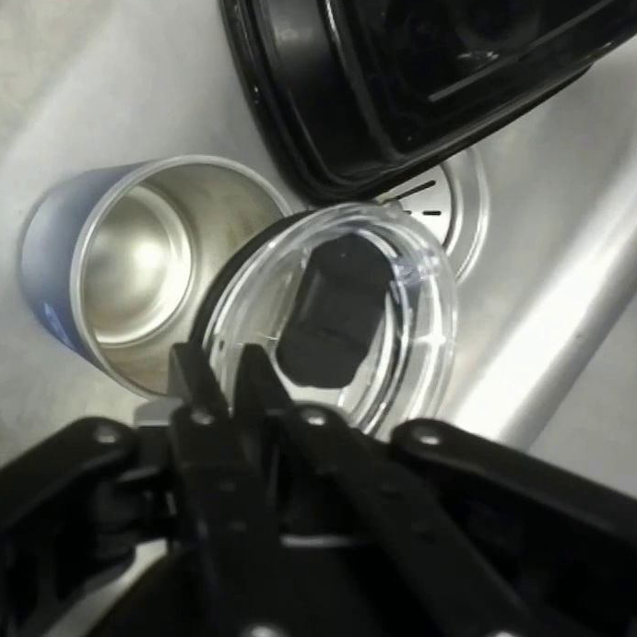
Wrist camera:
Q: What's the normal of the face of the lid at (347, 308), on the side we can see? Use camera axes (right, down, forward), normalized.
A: x=0.41, y=0.21, z=-0.89
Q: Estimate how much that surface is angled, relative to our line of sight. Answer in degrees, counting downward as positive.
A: 13
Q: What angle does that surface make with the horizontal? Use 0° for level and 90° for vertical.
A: 10 deg.
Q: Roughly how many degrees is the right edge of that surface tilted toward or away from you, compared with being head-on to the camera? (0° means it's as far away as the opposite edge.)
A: Away by 27 deg.
